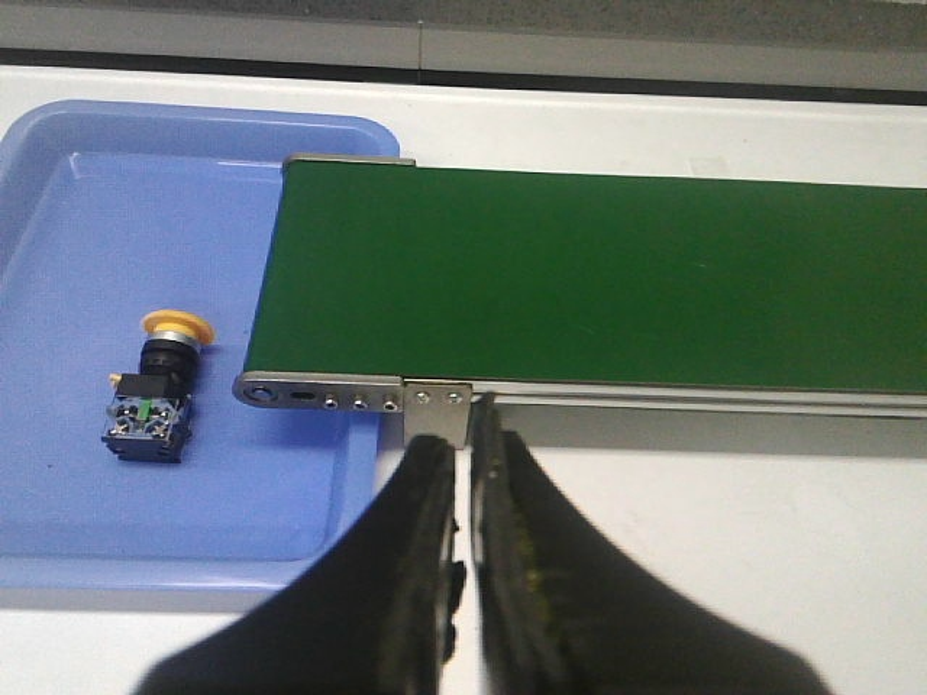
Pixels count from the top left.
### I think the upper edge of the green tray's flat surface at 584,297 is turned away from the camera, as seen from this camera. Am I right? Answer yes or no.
Yes.

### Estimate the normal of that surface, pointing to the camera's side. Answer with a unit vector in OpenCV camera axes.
(0.05, -0.55, -0.83)

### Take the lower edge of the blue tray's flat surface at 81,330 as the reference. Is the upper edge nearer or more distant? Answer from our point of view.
More distant.

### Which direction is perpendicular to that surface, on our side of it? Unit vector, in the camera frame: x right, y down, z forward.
(0.05, -0.55, -0.84)

